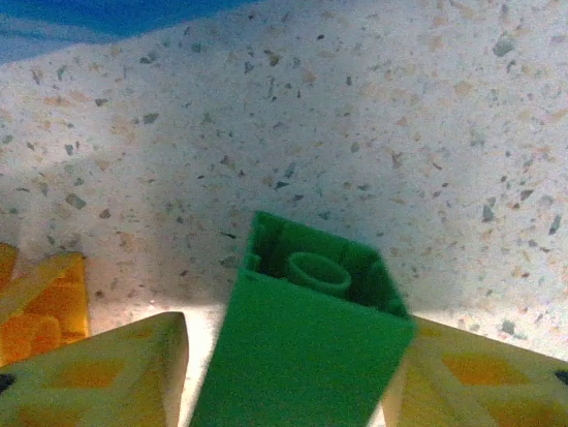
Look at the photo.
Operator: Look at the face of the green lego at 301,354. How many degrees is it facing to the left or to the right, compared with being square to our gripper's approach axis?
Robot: to the right by 1°
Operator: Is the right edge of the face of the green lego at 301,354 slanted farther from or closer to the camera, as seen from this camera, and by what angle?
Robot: farther from the camera by 5°
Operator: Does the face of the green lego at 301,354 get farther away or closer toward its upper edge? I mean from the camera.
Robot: closer
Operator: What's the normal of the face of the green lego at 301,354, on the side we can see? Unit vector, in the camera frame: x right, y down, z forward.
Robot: [0.03, 0.32, -0.95]
